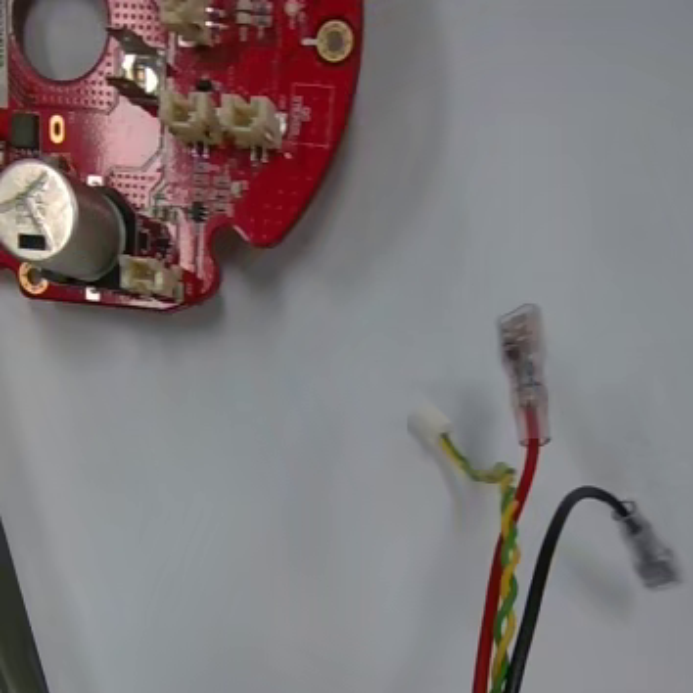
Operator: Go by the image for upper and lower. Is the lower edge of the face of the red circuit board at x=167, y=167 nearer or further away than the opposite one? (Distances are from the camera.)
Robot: nearer
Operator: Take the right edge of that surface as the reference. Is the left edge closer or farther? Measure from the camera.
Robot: farther
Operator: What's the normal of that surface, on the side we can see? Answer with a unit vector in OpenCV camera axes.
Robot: (-0.27, -0.11, -0.96)
